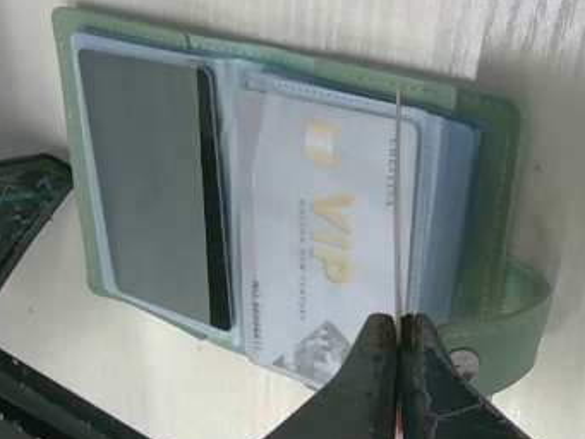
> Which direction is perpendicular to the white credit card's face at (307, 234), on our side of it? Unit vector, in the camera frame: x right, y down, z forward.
(-0.57, 0.33, -0.75)
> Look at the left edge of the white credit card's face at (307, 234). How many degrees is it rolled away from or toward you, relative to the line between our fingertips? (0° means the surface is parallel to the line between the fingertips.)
away by 26°
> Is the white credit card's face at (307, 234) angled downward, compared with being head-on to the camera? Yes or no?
yes
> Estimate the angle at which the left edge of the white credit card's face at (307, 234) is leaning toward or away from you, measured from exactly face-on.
away by 36°
